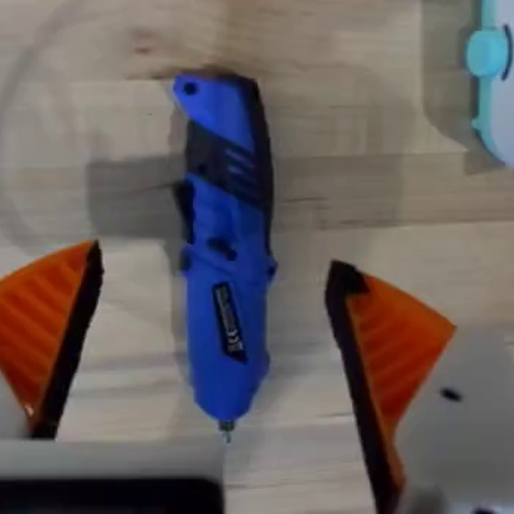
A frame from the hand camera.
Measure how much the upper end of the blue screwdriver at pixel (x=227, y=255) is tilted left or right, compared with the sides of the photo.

Left by 1°

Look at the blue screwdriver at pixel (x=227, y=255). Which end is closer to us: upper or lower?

Upper

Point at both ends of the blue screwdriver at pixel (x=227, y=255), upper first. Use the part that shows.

(x=223, y=72) and (x=230, y=441)

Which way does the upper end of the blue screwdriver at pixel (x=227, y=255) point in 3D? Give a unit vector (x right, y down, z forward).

x=0.00, y=-0.96, z=-0.29

